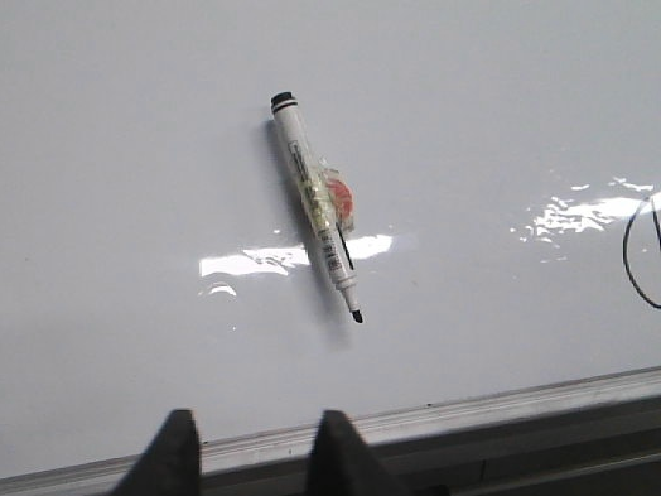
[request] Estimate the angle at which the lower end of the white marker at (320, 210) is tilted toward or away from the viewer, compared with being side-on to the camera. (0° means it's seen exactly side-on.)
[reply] Toward by 4 degrees
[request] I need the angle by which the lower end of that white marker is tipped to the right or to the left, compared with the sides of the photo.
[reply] Right by 20 degrees
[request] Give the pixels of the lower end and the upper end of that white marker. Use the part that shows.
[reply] (361, 322) and (278, 94)
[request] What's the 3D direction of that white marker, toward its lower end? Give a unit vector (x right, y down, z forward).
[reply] x=0.34, y=0.94, z=-0.01
